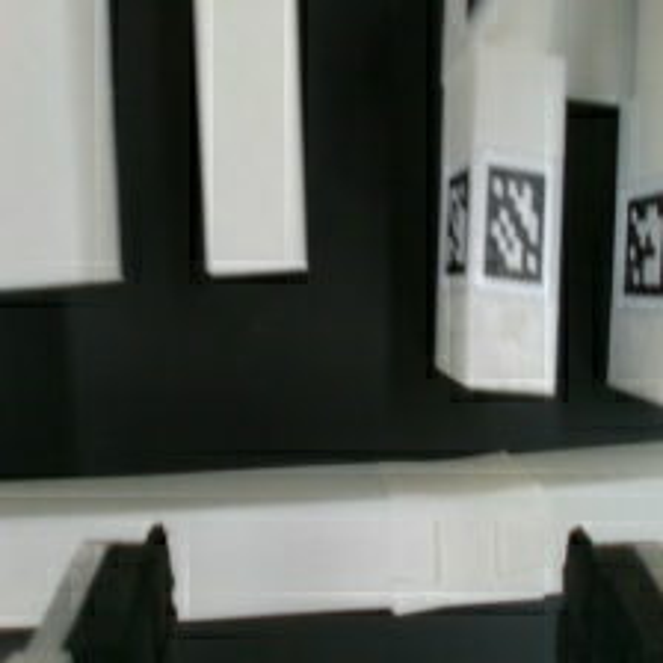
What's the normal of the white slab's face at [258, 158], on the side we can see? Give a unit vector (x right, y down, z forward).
x=0.05, y=0.07, z=-1.00
